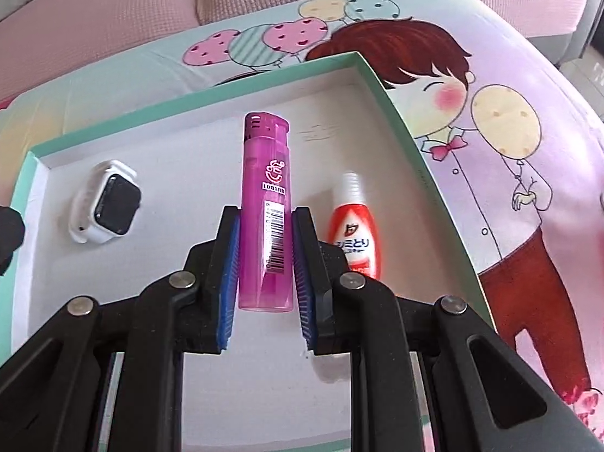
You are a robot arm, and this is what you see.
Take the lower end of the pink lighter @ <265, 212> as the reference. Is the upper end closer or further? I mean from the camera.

Further.

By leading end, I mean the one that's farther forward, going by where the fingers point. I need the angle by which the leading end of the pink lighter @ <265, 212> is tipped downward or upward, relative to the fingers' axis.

Upward by 37°.

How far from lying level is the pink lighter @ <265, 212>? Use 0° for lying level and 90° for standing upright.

2°.

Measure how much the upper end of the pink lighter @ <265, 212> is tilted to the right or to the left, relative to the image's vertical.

0°.

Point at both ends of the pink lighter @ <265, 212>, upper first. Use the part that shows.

<265, 112> and <264, 311>

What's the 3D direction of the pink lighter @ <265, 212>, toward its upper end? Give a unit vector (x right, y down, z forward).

x=-0.05, y=-0.93, z=0.36

